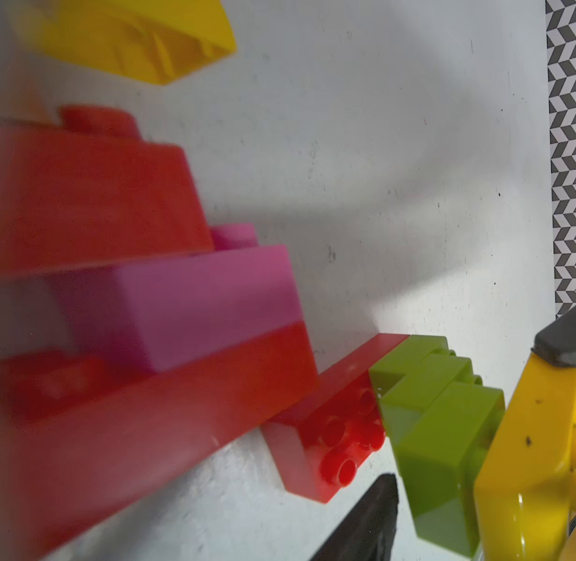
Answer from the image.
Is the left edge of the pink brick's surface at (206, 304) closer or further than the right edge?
closer
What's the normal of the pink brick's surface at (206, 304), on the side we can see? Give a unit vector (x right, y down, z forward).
(0.60, 0.00, -0.80)
